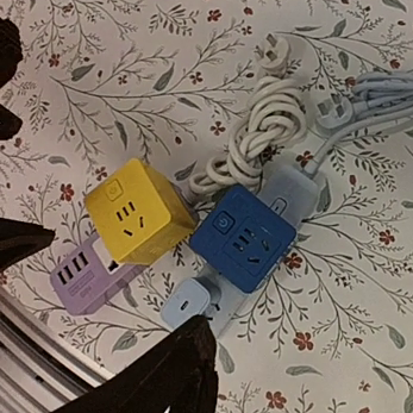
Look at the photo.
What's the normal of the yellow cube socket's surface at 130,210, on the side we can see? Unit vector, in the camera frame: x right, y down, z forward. (-0.27, -0.15, -0.95)
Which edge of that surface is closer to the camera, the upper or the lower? Lower
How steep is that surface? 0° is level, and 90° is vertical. 2 deg
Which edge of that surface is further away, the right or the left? Left
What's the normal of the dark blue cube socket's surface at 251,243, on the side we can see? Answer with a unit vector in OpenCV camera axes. (-0.23, -0.14, -0.96)
